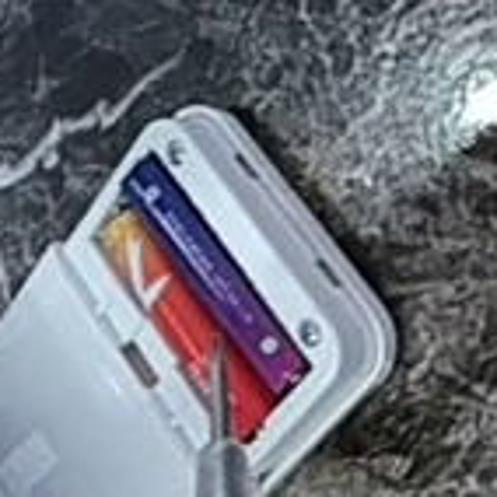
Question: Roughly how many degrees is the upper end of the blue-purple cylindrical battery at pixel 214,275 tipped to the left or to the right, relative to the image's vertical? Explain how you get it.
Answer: Ends: upper 133,166; lower 295,384
Result: 37 deg left

